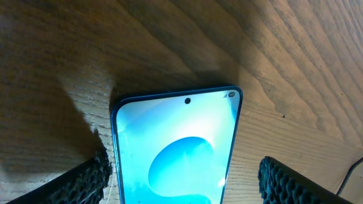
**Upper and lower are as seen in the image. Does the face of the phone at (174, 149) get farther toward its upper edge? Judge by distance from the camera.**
no

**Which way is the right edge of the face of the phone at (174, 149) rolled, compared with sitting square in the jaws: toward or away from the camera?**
away

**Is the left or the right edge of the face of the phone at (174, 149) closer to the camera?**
left

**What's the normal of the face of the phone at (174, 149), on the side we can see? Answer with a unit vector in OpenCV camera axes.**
[0.42, 0.38, -0.83]

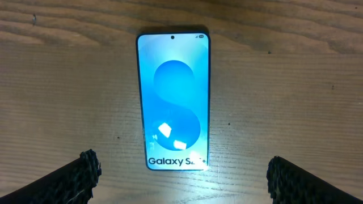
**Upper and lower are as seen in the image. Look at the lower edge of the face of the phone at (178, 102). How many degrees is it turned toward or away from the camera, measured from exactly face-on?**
15° away

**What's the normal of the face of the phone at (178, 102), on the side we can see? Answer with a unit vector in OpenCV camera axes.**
[-0.04, 0.26, -0.97]

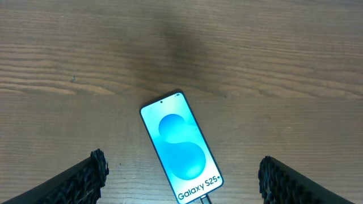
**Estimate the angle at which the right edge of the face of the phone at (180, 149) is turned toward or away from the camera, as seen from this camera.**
4° away

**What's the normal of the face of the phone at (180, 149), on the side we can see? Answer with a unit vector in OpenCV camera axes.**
[0.07, -0.18, -0.98]

